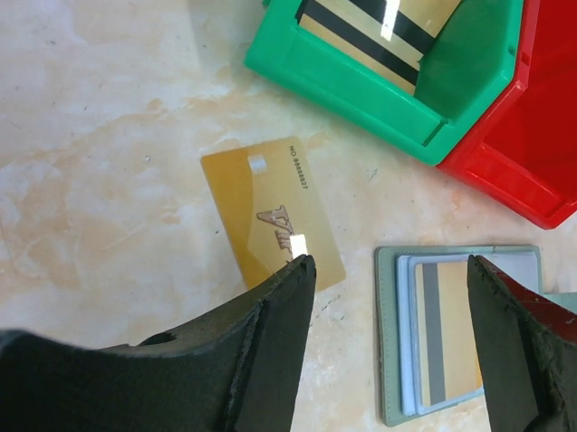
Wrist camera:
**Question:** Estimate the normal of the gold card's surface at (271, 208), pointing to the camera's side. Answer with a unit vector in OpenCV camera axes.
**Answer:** (0.34, -0.12, -0.93)

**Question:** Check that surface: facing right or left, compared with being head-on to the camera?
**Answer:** Right.

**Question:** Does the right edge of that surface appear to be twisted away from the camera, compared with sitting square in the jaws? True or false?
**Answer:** True.

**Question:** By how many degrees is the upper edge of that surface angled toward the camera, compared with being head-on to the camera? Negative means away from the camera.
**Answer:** -8

